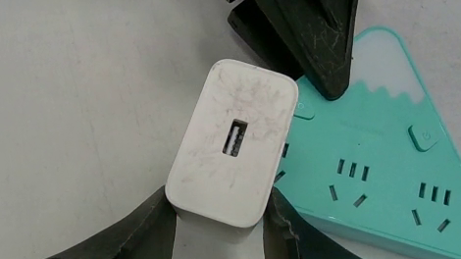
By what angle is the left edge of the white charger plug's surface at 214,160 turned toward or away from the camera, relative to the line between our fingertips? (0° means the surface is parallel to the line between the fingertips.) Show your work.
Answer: Normal (right, down, forward): x=0.02, y=-0.35, z=-0.94
Line between the fingertips: x=1.00, y=0.01, z=-0.01
Result: 2 deg toward the camera
